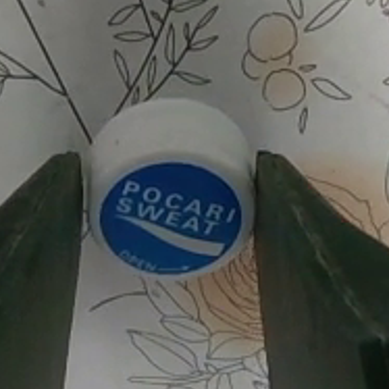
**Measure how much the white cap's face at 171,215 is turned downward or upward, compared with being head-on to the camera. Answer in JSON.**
{"direction": "down", "degrees": 27}

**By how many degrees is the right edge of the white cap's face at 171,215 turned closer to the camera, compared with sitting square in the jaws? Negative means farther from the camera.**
-5

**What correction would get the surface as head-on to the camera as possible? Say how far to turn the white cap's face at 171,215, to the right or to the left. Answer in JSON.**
{"turn": "left", "degrees": 5}

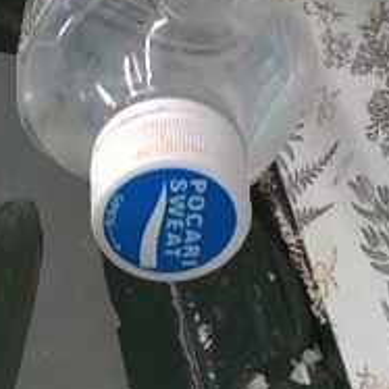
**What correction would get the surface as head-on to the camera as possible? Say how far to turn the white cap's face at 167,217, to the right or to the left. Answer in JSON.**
{"turn": "left", "degrees": 1}

